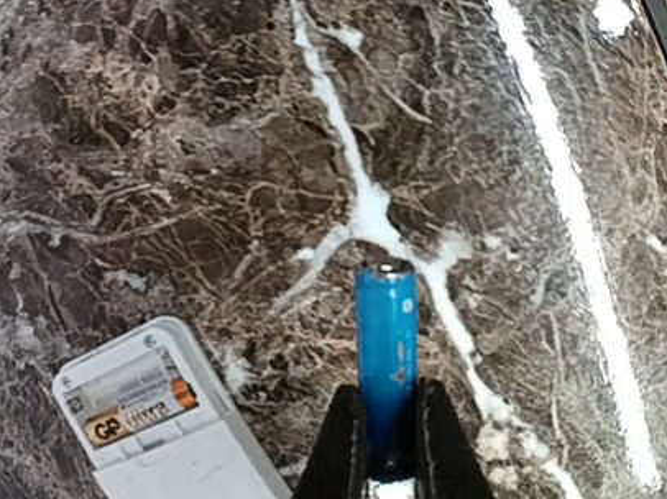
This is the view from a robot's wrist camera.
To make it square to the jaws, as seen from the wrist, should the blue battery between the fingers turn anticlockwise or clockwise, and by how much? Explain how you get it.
Ends: upper (385, 261); lower (392, 480)
Axis, lower to upper (right, down, forward): (-0.05, -0.96, -0.29)
Fingers: (0.07, -0.62, 0.78)
Result: Turn it 1 degree clockwise

